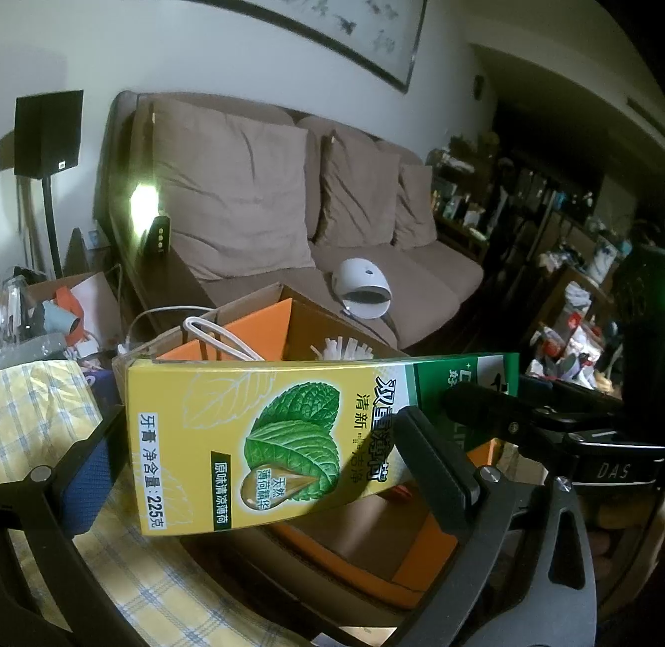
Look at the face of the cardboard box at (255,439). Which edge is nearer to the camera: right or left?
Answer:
the left edge
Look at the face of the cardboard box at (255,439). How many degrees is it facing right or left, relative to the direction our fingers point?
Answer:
21 degrees right
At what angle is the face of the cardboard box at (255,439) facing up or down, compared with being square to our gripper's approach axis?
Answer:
17 degrees up
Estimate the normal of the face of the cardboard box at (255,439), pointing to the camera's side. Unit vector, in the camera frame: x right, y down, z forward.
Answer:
(0.55, -0.02, -0.83)
